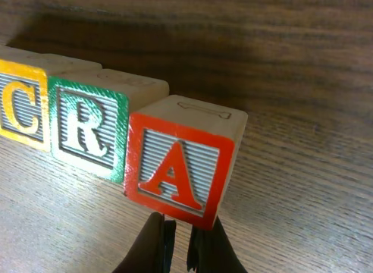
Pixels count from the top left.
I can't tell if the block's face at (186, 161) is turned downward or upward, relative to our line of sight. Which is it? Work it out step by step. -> Normal (right, down, forward): x=-0.30, y=0.30, z=-0.91
Result: downward
